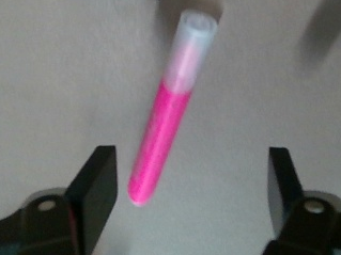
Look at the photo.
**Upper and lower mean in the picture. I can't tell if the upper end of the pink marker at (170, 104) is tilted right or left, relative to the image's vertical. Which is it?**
right

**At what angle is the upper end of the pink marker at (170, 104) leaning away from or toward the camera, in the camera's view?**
toward the camera by 49°

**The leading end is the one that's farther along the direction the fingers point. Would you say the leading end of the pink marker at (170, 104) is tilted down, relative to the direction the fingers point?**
yes

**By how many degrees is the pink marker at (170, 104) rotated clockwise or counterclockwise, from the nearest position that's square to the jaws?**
clockwise by 21°

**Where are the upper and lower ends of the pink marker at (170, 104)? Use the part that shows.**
(202, 12) and (135, 204)

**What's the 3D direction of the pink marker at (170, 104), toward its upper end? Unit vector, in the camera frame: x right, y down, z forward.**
[0.22, -0.62, -0.75]

